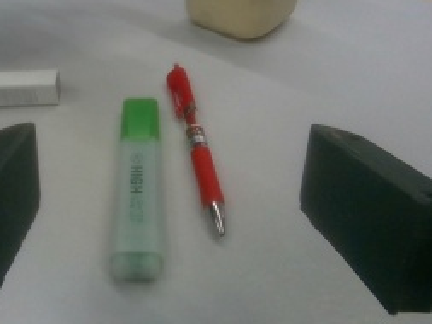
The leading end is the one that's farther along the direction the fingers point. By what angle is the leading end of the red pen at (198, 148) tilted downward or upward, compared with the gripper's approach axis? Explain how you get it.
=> Ends: upper (173, 66); lower (224, 235)
Axis, lower to upper (right, down, forward): x=-0.24, y=-0.72, z=0.65
Fingers: x=-0.20, y=-0.41, z=0.89
Result: Upward by 22 deg
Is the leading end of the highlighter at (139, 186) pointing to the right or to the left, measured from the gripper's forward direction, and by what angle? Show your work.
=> Ends: upper (141, 99); lower (137, 280)
Axis, lower to upper (right, down, forward): x=-0.13, y=-0.73, z=0.68
Fingers: x=-0.20, y=-0.41, z=0.89
Result: To the right by 1 deg
